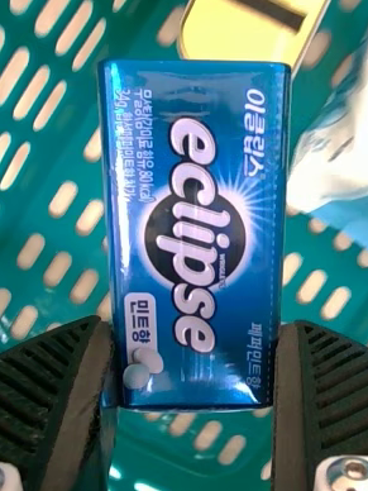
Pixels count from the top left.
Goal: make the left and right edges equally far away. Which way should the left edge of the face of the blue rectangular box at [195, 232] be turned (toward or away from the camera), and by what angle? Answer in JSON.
{"turn": "toward", "degrees": 1}
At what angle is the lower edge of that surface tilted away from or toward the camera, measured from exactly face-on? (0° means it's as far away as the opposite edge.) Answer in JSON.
{"direction": "away", "degrees": 8}
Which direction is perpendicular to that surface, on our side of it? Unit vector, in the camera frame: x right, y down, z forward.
x=-0.04, y=0.16, z=-0.99
